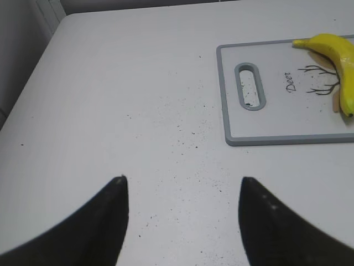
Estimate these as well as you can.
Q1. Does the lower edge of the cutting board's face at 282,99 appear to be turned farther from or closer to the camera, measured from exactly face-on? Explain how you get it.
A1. Normal (right, down, forward): (-0.12, -0.59, -0.80)
Result: closer

